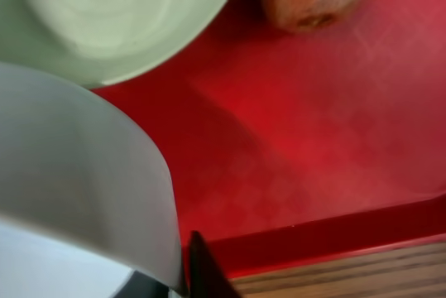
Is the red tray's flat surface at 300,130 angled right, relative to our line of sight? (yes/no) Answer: yes
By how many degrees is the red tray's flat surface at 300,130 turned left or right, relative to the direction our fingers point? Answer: 0 deg
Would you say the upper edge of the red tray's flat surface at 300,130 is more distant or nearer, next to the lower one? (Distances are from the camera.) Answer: nearer
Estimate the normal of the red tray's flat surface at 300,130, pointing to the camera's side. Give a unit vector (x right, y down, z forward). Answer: (0.14, 0.24, -0.96)
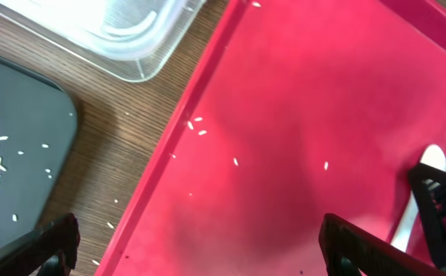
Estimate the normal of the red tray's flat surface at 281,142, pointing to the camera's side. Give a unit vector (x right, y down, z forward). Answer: (0.23, 0.17, -0.96)
